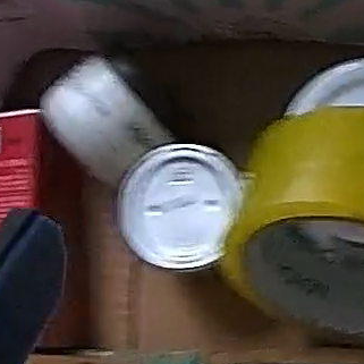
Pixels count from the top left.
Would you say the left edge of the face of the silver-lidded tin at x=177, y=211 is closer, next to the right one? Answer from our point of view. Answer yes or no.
no
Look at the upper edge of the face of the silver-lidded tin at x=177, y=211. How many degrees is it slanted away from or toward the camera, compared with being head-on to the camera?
5° away from the camera
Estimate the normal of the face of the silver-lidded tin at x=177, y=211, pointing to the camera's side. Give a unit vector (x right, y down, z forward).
(-0.25, -0.12, -0.96)
